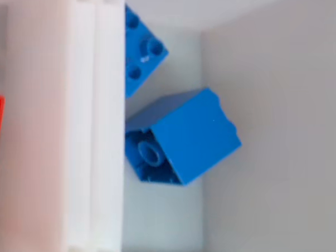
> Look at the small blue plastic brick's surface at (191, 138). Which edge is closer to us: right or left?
The left edge
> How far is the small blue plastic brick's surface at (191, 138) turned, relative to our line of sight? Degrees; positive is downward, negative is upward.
-5
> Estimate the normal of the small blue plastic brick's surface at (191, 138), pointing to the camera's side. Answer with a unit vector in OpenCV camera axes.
(0.62, -0.09, -0.78)
